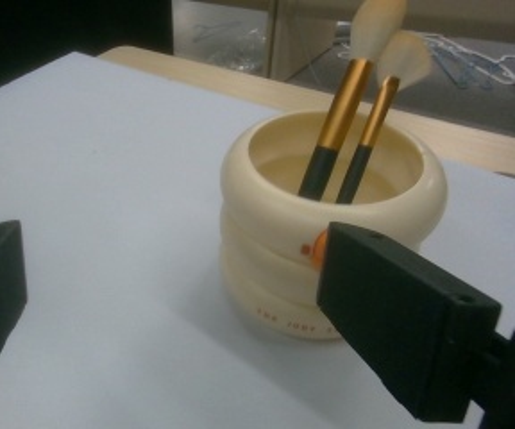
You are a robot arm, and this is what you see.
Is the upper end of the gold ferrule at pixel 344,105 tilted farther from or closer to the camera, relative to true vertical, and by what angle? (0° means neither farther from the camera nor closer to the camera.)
farther by 37 degrees
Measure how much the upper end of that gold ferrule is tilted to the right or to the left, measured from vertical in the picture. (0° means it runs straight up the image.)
right by 23 degrees
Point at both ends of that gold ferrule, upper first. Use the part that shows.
363,59 and 327,148
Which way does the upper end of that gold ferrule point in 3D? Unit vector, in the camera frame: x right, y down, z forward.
(0.35, -0.93, -0.14)
